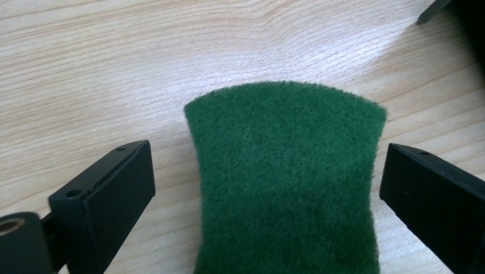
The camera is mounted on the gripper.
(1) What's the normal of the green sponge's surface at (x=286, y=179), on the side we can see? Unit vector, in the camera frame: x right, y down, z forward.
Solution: x=-0.04, y=-0.16, z=-0.99
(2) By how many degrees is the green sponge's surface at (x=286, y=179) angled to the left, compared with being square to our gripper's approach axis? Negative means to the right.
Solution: 2
